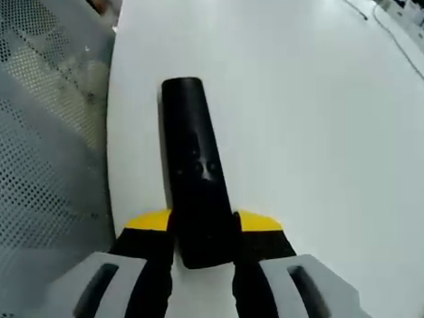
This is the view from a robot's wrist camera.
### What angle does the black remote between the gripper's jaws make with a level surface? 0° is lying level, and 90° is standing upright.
0 degrees

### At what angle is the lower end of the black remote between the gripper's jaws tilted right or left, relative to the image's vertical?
Right by 9 degrees

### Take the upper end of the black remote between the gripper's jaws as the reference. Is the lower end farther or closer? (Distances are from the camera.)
Closer

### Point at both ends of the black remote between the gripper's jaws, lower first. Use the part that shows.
[211, 266] and [183, 77]

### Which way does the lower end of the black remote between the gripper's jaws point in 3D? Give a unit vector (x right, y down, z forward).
x=0.17, y=0.94, z=-0.31

